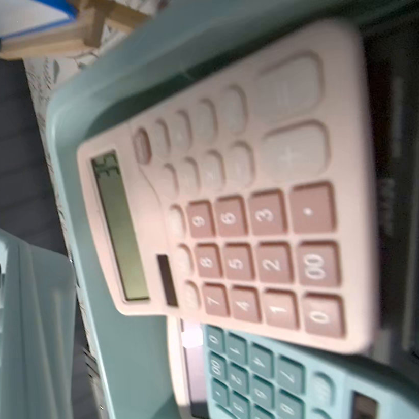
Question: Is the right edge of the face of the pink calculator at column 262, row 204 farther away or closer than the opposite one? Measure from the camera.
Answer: Closer.

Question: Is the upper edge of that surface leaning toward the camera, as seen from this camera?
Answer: Yes.

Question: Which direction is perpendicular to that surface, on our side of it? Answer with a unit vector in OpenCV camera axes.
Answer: [-0.59, 0.25, -0.76]

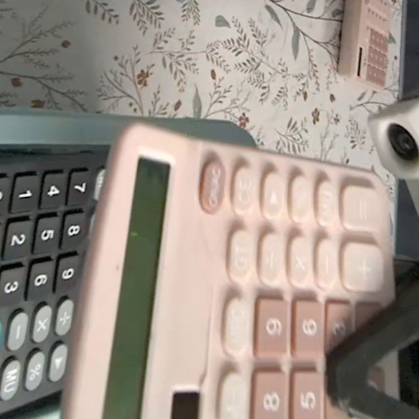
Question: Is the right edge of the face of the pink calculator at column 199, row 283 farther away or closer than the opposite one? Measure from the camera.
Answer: Farther away.

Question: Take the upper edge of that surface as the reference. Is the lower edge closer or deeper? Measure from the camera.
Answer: Deeper.

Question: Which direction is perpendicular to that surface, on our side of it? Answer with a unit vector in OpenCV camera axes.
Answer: [0.50, 0.07, -0.86]

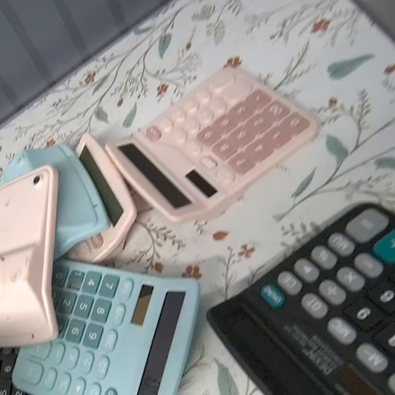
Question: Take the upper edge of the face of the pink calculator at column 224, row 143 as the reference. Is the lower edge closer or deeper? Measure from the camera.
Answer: Closer.

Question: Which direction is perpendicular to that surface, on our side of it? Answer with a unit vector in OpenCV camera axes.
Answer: [-0.10, -0.64, -0.76]

